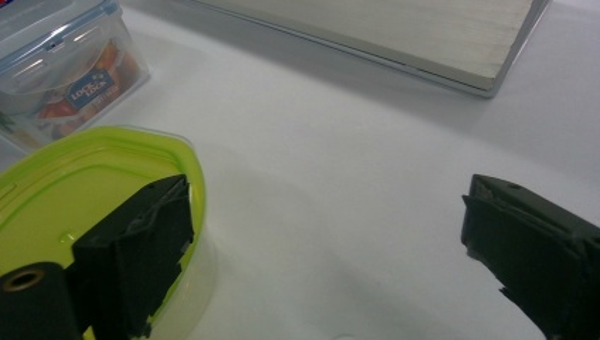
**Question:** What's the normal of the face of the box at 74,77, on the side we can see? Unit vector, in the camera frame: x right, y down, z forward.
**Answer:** (0.86, 0.43, -0.29)

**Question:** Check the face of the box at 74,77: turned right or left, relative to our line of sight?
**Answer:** Right

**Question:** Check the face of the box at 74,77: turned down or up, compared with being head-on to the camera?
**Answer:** Down

